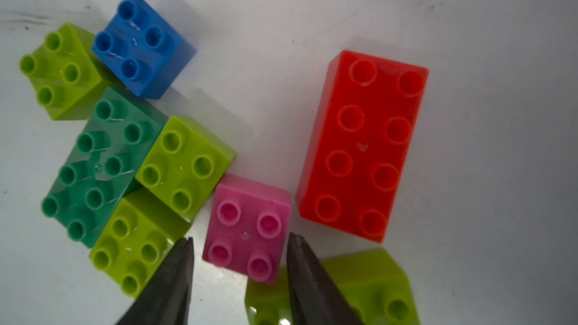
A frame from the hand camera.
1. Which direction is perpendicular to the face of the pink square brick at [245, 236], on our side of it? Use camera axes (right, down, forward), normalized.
x=0.05, y=0.14, z=-0.99
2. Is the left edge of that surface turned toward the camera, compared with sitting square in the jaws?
no
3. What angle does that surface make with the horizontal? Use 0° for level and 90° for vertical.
2°
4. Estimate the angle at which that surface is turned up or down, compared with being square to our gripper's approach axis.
28° up
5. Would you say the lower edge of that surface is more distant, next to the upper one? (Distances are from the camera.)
yes
